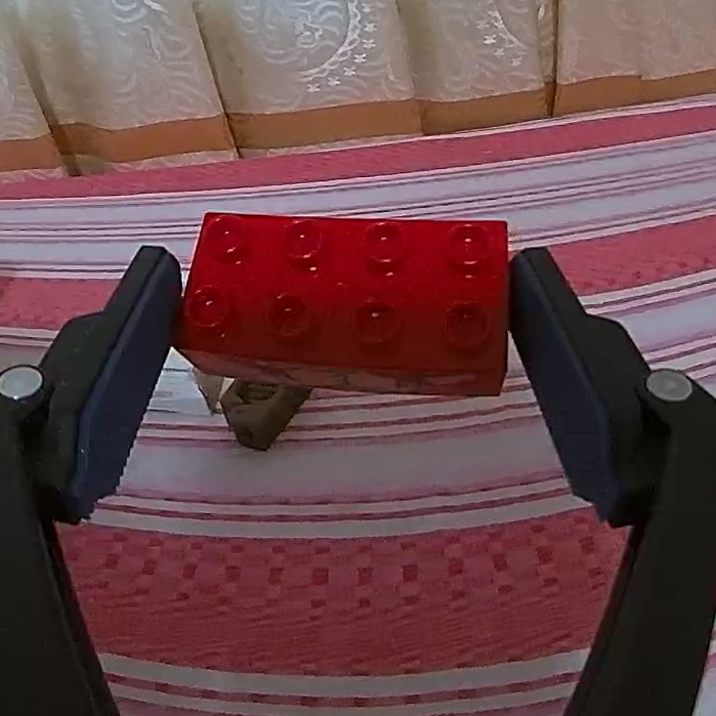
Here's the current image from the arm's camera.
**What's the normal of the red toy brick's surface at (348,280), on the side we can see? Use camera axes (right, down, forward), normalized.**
(-0.06, -0.24, -0.97)

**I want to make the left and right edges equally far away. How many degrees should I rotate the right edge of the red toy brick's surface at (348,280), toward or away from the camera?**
turn it 4° away from the camera

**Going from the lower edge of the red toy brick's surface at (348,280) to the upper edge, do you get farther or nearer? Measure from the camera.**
farther

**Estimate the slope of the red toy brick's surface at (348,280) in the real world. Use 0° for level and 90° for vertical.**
35°

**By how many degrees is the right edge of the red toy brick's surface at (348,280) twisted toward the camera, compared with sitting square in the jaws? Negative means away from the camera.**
5

